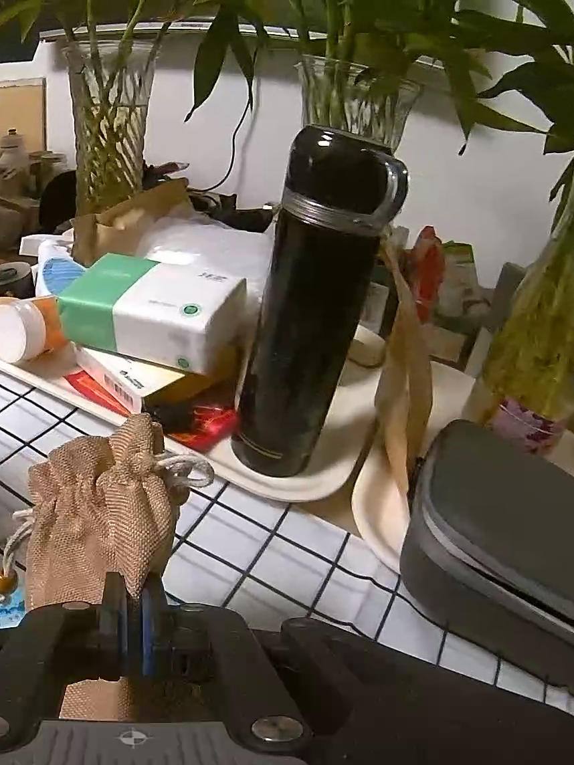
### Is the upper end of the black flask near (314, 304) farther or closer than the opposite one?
closer

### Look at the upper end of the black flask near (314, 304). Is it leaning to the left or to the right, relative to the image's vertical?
right

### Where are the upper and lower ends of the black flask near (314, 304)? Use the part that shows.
(357, 136) and (258, 472)

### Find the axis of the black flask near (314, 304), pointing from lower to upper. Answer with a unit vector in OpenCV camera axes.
(0.27, -0.79, -0.56)

